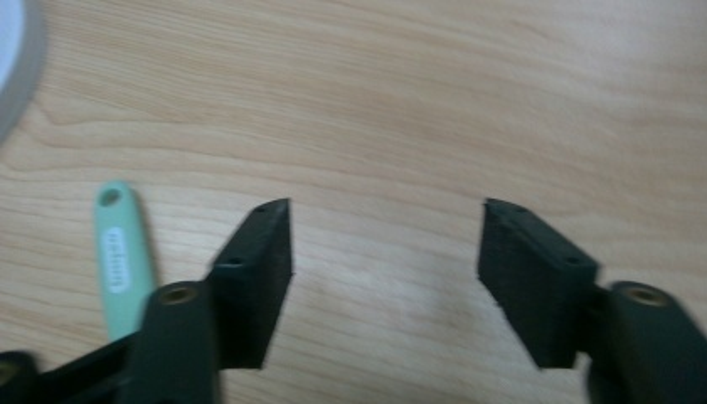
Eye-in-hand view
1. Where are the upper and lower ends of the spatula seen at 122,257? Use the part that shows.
114,181 and 131,336
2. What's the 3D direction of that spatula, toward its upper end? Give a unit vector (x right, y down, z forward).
(-0.36, -0.83, 0.42)
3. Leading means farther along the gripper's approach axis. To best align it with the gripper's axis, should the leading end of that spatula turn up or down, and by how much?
turn it 45° down
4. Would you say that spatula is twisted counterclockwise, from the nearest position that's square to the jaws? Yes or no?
yes
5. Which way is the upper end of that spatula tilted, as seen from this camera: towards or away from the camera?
away
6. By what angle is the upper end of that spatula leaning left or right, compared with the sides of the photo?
6° left
